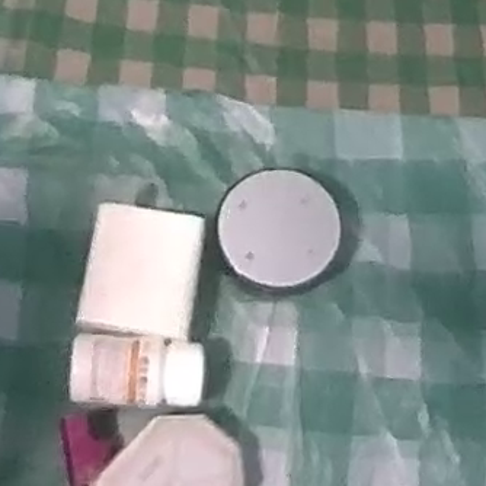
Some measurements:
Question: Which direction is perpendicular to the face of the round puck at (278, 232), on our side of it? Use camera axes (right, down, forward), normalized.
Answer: [0.09, -0.29, -0.95]

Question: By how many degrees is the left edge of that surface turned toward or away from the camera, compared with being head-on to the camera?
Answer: toward by 7°

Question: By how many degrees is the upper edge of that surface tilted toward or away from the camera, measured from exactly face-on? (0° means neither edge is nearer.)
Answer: away by 18°

